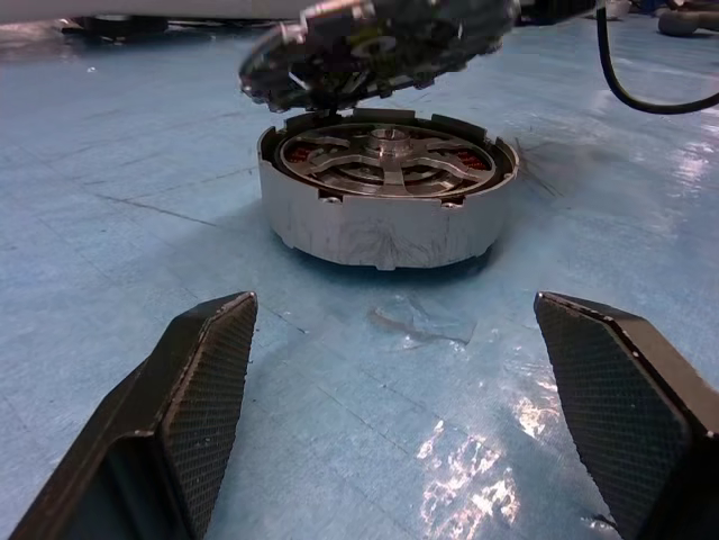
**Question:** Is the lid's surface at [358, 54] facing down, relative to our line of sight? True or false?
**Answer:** true

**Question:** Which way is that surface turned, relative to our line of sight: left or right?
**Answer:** right

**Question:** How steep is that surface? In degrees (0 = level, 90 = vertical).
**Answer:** 38°

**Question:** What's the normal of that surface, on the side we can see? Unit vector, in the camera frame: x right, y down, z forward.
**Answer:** [0.16, 0.99, -0.01]

